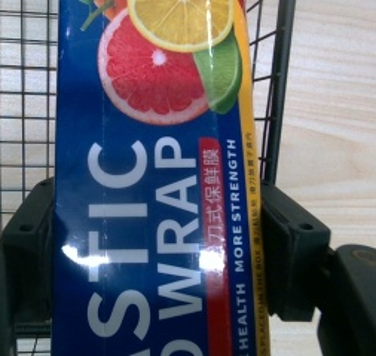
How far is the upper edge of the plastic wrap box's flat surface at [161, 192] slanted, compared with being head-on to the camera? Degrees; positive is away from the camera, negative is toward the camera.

2

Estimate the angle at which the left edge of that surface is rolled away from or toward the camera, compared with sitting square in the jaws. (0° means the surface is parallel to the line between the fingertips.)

0 degrees

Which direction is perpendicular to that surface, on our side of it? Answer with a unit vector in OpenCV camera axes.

x=0.21, y=-0.07, z=-0.98

